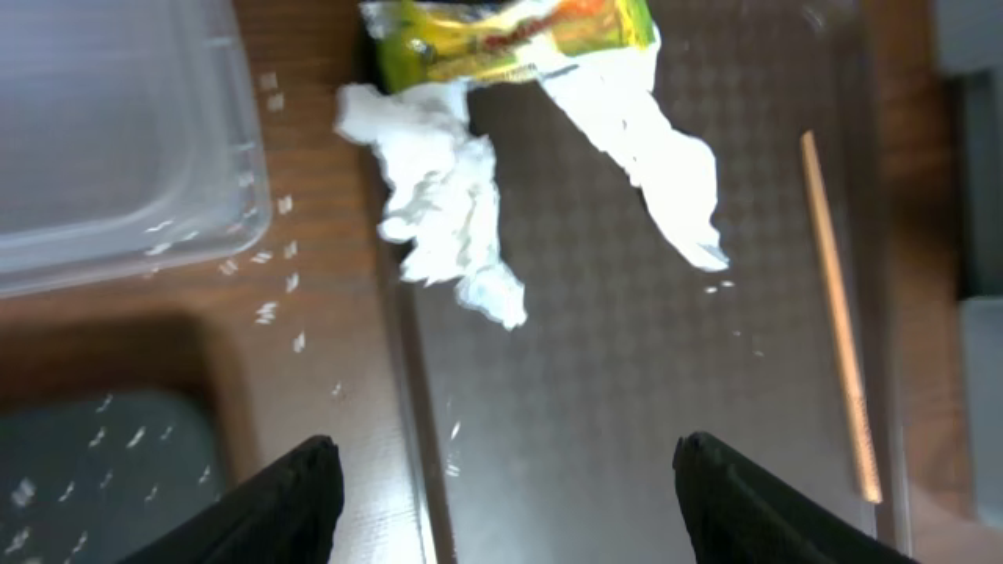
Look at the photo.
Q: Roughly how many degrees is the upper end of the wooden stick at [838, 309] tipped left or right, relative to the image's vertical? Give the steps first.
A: Ends: upper [806, 132]; lower [873, 502]
Result: Left by 10°
